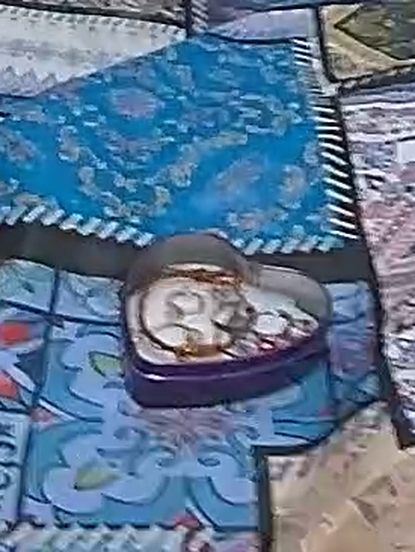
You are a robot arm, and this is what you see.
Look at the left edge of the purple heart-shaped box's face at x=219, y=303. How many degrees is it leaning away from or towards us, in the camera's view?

6° towards.

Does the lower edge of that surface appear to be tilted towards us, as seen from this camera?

Yep.

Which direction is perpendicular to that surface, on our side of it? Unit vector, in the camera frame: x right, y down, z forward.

(0.07, -0.73, -0.68)

